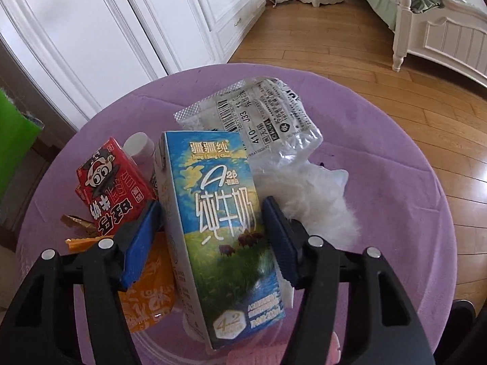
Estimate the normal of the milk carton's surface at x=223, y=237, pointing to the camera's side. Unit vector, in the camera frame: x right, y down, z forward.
x=0.43, y=-0.28, z=-0.86
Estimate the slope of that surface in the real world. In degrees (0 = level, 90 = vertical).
37 degrees
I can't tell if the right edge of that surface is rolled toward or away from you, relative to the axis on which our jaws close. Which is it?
Away from me
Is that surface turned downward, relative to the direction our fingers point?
Nope
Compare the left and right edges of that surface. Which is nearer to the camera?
The left edge
